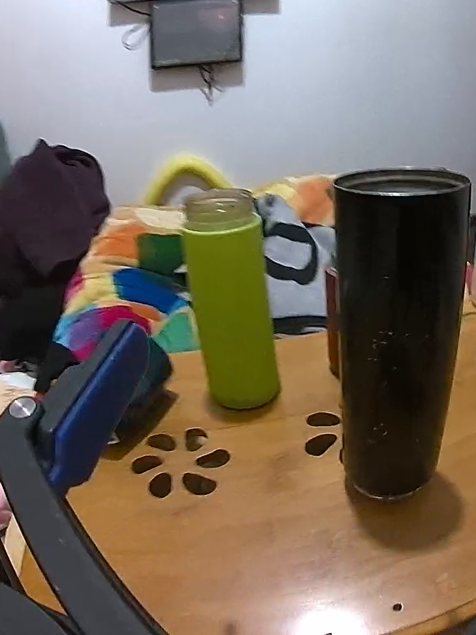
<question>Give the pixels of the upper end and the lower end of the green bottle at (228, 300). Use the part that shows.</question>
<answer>(216, 188) and (245, 410)</answer>
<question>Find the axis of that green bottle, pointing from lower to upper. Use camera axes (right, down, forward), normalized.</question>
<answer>x=-0.11, y=-0.88, z=-0.46</answer>
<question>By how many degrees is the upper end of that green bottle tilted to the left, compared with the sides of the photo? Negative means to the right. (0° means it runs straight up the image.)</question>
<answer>8</answer>
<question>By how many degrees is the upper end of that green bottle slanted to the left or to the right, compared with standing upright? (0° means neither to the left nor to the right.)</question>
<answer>0 degrees</answer>
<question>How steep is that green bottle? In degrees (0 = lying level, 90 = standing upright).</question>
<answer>89 degrees</answer>
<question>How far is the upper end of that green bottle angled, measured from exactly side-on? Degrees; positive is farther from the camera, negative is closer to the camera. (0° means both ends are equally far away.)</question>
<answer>-27</answer>
